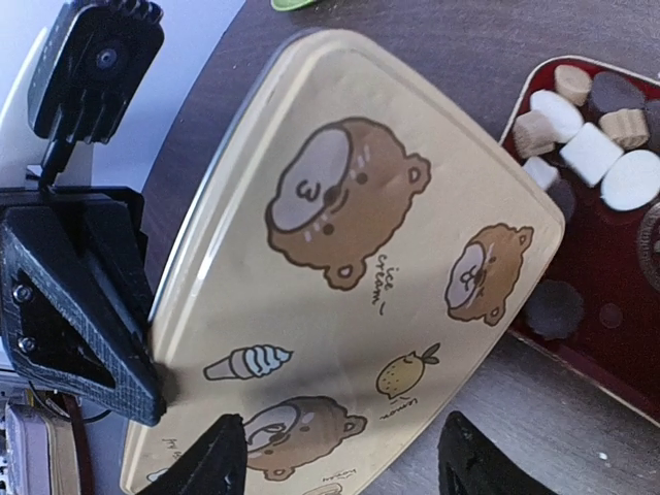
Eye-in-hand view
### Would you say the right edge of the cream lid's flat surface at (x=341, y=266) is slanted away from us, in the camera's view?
Yes

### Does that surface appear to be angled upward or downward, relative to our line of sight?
Down

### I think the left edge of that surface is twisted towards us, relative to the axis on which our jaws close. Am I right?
Yes

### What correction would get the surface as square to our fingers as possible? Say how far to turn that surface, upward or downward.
Turn it up by 4 degrees

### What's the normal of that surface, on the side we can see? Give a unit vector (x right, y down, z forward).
(0.35, 0.43, -0.83)

